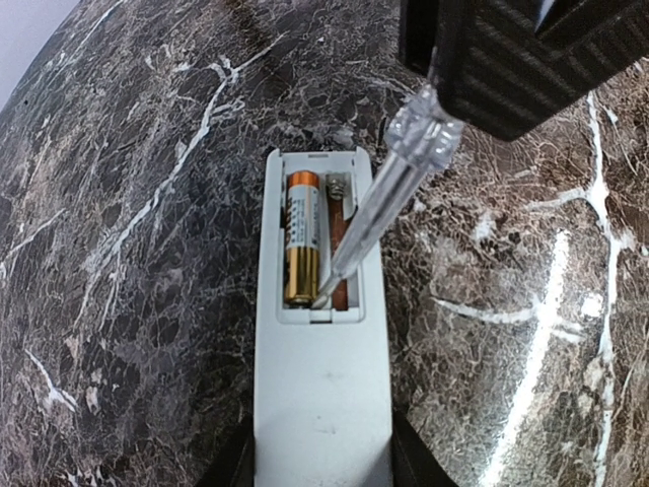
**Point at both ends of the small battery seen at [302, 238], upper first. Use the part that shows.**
[303, 171] and [300, 305]

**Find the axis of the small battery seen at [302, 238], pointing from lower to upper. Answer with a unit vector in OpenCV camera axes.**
x=-0.01, y=-0.90, z=0.44

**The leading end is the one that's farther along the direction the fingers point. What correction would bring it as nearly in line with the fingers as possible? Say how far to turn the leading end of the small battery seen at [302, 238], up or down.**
turn it down by 40°

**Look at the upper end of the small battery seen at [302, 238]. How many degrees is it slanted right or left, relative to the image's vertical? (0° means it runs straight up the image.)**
right by 1°

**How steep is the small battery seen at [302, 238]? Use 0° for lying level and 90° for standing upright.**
9°

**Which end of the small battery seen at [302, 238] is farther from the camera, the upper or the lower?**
upper

